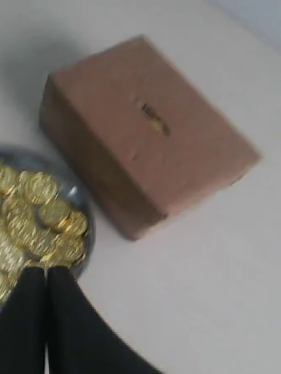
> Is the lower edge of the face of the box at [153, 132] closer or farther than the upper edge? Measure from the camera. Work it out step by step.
Normal (right, down, forward): x=0.29, y=-0.45, z=-0.84
Result: Closer
